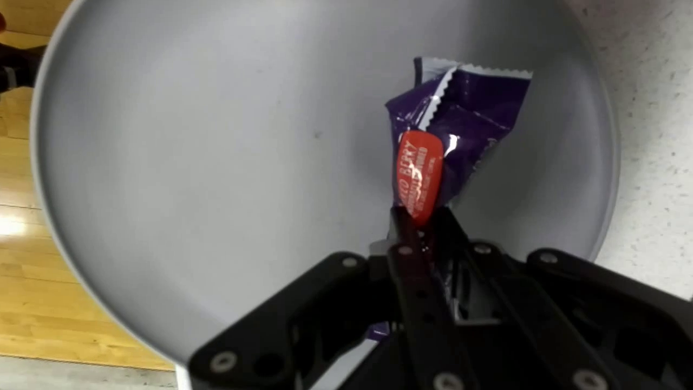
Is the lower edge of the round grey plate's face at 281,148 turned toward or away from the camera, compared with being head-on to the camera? Away from the camera
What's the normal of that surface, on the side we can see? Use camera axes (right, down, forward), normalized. x=-0.04, y=0.48, z=-0.88
